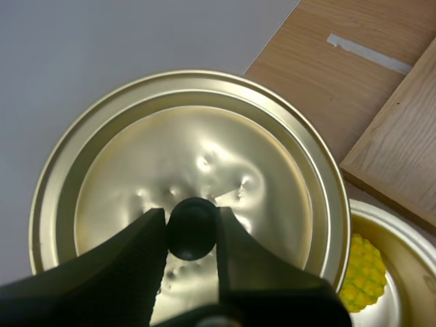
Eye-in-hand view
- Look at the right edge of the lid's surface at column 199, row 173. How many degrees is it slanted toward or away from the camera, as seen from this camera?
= 4° toward.
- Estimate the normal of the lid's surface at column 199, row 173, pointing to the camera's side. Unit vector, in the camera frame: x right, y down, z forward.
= (0.00, -0.03, -1.00)
